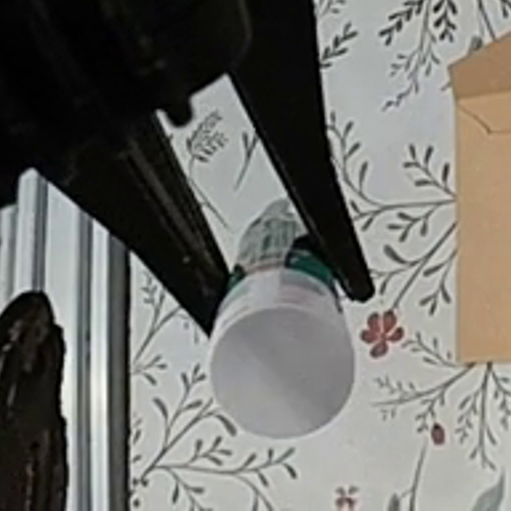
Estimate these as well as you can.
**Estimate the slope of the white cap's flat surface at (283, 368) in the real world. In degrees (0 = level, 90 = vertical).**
32°

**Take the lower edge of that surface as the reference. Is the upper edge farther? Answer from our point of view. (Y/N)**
N

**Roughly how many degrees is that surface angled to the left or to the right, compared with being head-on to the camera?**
5° left

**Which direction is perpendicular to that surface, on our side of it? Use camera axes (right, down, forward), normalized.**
x=-0.12, y=0.23, z=-0.97

